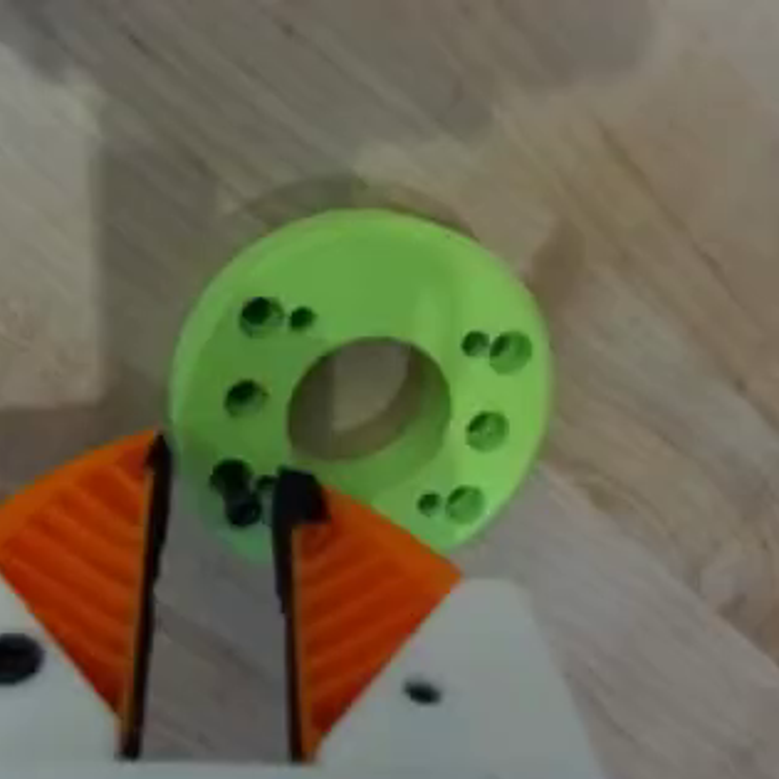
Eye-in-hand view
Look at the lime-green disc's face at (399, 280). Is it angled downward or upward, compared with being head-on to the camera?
Downward.
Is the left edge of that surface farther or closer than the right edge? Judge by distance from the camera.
Closer.
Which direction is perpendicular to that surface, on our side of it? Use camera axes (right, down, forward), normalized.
(0.29, 0.31, -0.91)
